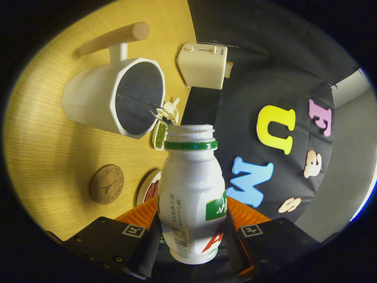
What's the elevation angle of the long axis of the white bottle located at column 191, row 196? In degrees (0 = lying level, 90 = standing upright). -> 13°.
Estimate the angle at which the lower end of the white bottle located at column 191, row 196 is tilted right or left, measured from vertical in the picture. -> Right by 2°.
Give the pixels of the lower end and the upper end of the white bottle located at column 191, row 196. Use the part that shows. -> column 194, row 264 and column 189, row 125
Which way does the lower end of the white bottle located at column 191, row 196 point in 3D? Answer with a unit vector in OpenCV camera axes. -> x=0.02, y=1.00, z=-0.06
